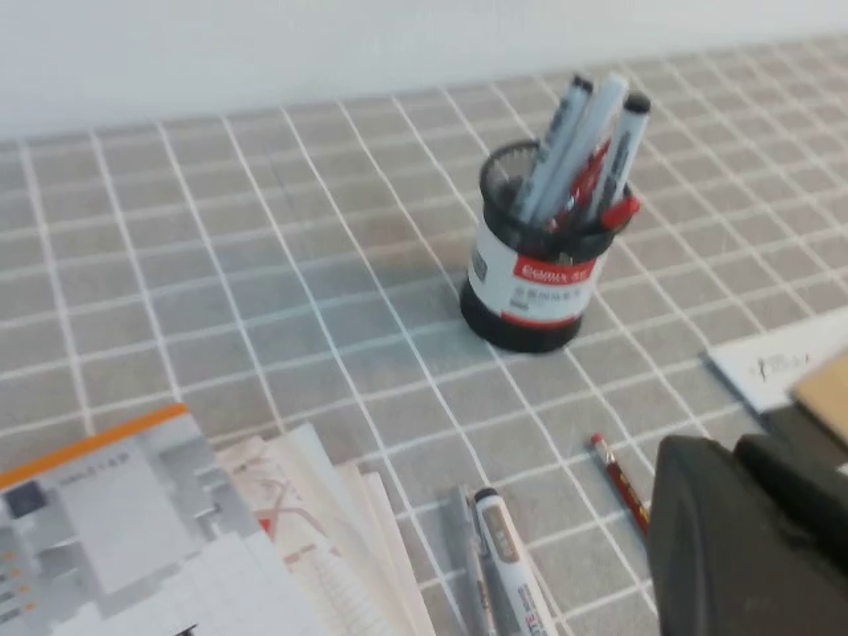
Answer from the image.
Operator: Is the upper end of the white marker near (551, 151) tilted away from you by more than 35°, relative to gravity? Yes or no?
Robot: no
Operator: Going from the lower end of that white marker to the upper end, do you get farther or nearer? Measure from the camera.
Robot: nearer
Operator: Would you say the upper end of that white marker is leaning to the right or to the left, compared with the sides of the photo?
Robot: to the right
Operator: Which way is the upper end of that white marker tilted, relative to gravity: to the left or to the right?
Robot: to the right
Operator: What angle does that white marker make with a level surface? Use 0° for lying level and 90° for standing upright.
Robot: 70°
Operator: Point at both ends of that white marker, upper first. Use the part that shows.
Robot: (587, 79) and (518, 218)
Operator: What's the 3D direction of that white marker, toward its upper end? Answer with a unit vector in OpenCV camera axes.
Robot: x=0.36, y=-0.78, z=-0.51
